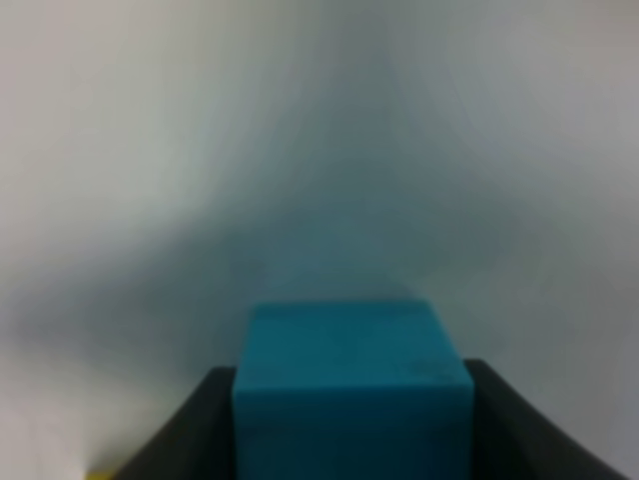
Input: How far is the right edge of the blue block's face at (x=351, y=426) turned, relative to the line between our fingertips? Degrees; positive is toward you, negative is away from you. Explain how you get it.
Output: Normal (right, down, forward): x=0.05, y=0.20, z=-0.98
Line between the fingertips: x=1.00, y=0.01, z=0.03
Result: -1
